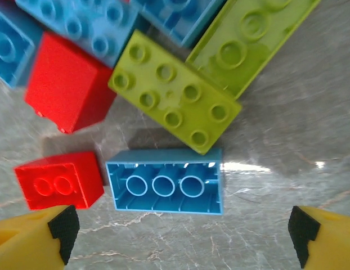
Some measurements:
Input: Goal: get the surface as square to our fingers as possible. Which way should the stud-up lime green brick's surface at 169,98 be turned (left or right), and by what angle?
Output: Turn it 13 degrees right
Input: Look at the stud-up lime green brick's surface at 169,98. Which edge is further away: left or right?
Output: The left edge
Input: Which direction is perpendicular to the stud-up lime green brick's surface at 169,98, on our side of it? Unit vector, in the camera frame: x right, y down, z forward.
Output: x=-0.26, y=0.27, z=-0.93
